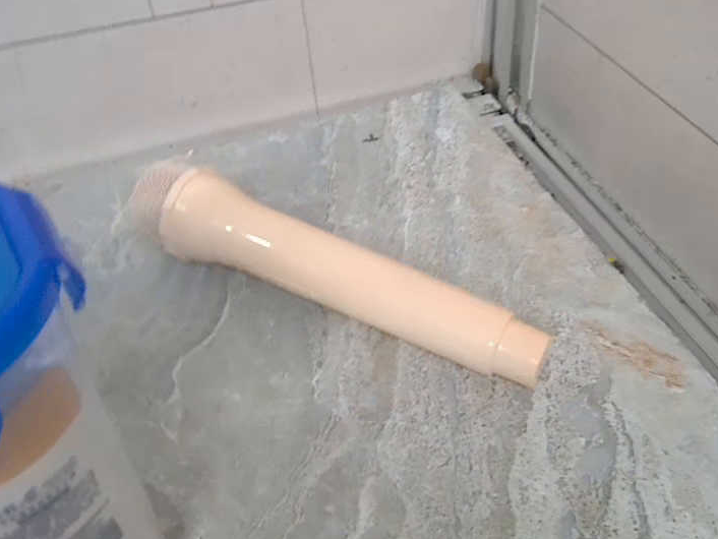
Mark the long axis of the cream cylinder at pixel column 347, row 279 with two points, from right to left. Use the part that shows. column 544, row 364 and column 135, row 188
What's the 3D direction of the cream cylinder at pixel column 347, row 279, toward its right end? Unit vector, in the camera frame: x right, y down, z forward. (0.87, 0.35, -0.36)
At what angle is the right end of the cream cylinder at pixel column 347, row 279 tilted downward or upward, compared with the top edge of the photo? 23 deg down
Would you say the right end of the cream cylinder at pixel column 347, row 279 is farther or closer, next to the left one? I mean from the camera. closer
